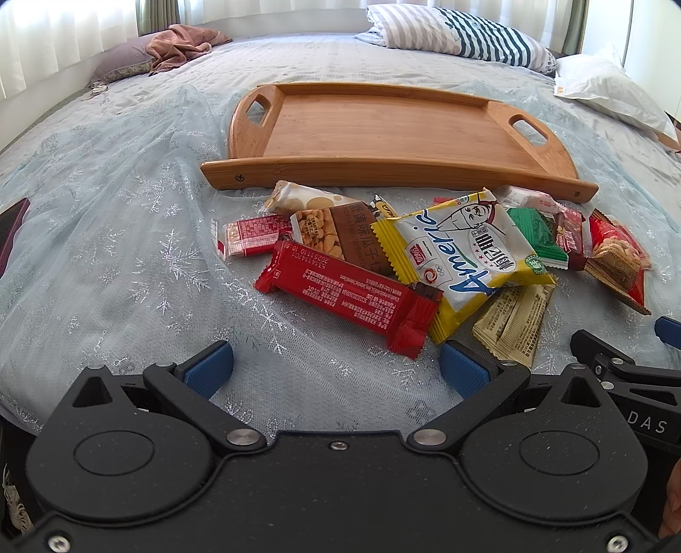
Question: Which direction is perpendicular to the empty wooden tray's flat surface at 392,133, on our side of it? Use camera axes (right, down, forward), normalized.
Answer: [0.03, -0.66, -0.75]

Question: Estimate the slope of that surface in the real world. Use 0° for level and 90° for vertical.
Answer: 1°

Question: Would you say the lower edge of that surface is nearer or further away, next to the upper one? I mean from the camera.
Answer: nearer

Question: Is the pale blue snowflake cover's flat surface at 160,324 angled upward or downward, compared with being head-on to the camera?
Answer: upward

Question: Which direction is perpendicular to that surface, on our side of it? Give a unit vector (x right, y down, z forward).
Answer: [0.03, -0.67, -0.74]

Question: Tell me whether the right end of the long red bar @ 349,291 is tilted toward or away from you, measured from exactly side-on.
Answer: toward me

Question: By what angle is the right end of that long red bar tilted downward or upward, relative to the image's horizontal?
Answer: downward by 24°

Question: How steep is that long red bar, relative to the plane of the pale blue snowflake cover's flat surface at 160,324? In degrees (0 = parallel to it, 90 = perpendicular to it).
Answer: 2°

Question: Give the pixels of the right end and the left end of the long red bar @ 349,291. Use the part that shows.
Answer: 431,327 and 266,255

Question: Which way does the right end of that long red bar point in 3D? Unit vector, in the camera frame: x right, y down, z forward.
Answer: [0.89, 0.38, -0.26]

